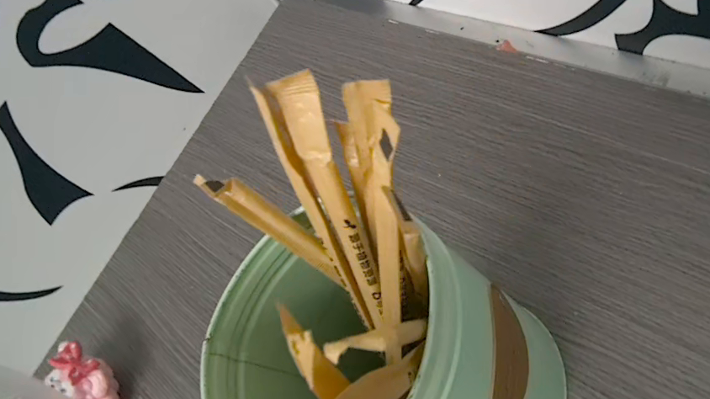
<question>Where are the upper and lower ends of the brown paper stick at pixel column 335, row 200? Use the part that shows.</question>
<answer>column 286, row 77 and column 383, row 321</answer>
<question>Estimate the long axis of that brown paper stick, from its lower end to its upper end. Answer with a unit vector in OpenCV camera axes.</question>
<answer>[-0.38, -0.91, -0.15]</answer>
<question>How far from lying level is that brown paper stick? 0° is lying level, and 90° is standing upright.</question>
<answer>45 degrees.</answer>
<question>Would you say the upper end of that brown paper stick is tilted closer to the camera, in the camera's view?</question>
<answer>Yes.</answer>
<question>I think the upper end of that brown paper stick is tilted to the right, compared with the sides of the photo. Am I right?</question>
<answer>No.</answer>
